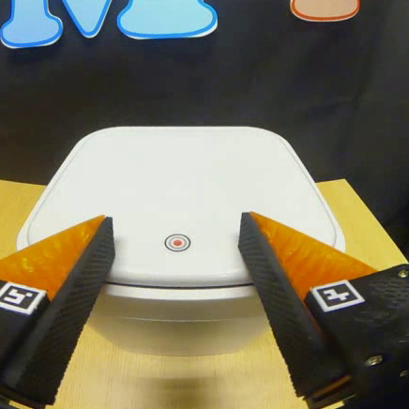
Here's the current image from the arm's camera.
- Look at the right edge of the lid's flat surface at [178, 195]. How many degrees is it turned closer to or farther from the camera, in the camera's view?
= 0 degrees
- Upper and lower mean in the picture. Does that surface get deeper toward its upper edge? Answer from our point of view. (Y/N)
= Y
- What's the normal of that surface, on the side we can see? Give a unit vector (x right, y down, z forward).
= (0.05, -0.71, -0.70)
